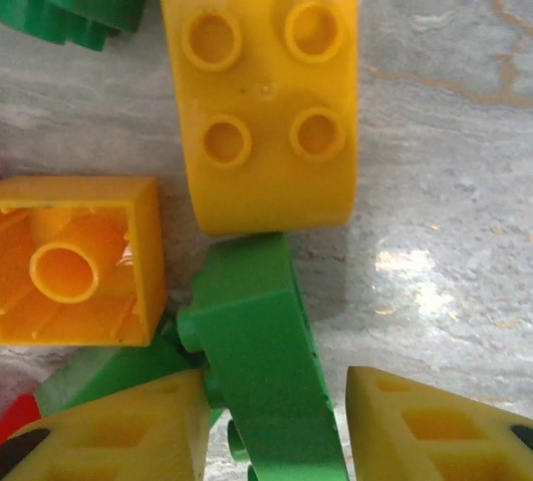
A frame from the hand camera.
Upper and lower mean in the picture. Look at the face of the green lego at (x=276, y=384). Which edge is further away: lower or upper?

lower

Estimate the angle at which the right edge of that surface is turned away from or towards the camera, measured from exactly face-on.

0 degrees

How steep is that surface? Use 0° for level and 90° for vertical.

3 degrees

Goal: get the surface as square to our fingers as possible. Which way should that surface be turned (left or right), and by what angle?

0 degrees

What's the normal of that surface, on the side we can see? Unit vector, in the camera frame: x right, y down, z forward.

x=-0.02, y=0.41, z=-0.91

